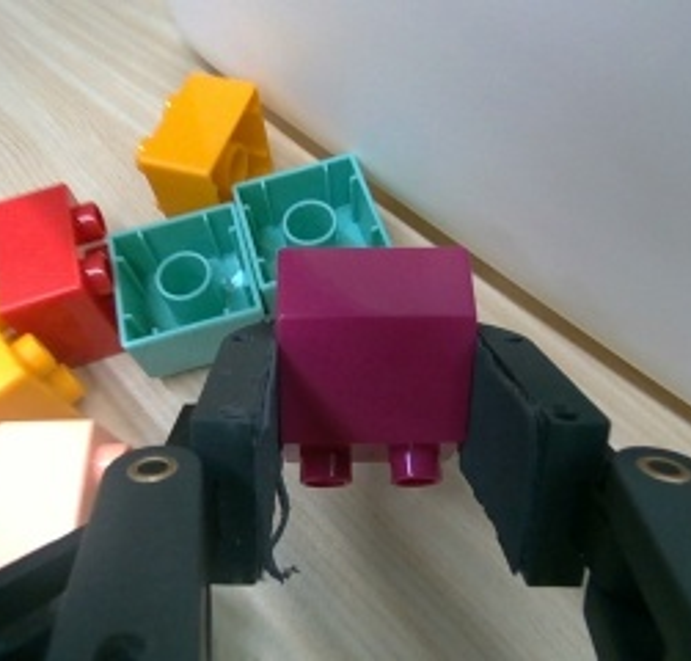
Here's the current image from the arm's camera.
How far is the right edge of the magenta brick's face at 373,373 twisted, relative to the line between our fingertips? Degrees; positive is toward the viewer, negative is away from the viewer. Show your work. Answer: Normal (right, down, forward): [0.10, 0.35, -0.93]
Line between the fingertips: [1.00, 0.01, 0.05]
Result: -3
